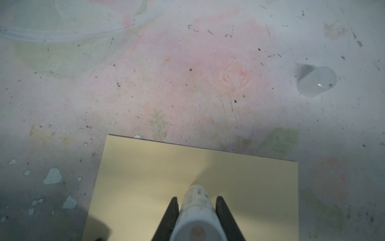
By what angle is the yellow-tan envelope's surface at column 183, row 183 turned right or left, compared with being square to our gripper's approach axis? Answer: 2 degrees left
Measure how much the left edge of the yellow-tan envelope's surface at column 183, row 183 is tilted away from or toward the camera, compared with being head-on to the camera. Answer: 6 degrees away
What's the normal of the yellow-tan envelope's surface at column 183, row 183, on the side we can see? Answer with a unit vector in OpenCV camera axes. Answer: x=-0.04, y=-0.24, z=-0.97
